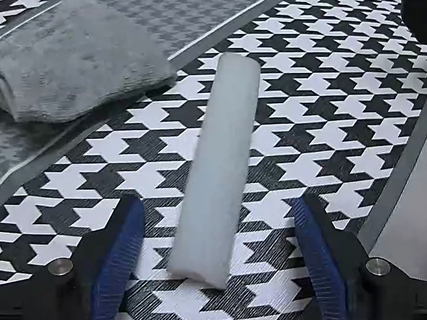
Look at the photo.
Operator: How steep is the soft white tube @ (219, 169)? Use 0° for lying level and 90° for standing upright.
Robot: 2°
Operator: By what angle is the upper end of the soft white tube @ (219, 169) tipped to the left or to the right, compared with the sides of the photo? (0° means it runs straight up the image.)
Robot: 12° right
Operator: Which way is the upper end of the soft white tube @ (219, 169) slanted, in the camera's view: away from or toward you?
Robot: away
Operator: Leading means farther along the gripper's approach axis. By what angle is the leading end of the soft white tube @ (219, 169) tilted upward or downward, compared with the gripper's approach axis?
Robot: 38° up
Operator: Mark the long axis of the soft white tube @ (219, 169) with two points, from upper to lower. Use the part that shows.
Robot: (242, 54) and (195, 284)
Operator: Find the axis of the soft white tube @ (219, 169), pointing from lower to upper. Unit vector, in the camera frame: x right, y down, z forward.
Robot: (0.19, -0.86, 0.47)
